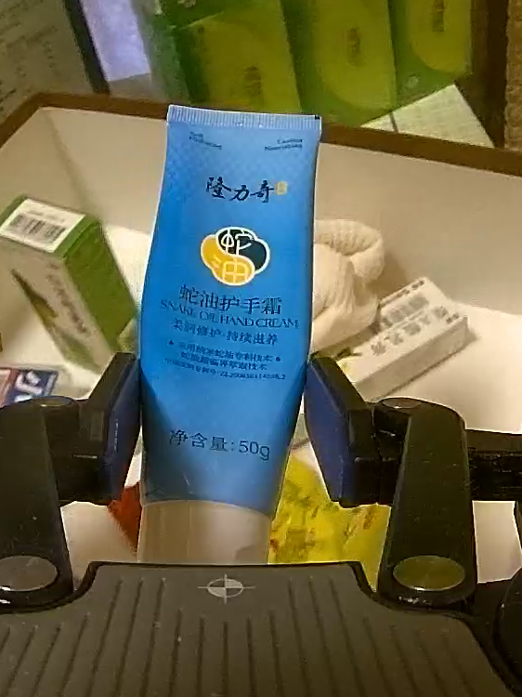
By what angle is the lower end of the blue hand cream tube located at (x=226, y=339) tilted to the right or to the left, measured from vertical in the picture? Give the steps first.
Ends: lower (x=200, y=568); upper (x=251, y=109)
Result: To the left by 6°.
